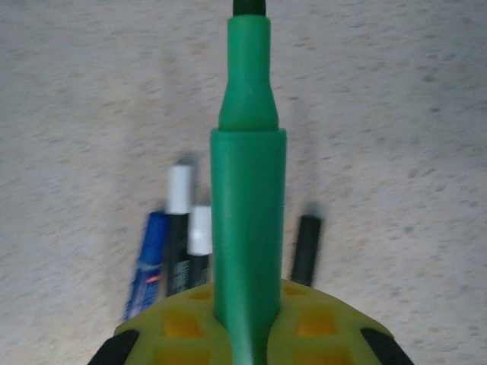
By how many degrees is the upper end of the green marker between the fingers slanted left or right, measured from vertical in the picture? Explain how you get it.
Ends: upper x=249, y=0; lower x=247, y=364
Result: 0 deg
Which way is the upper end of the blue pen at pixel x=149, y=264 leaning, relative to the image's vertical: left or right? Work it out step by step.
Ends: upper x=161, y=212; lower x=136, y=321
Result: Right
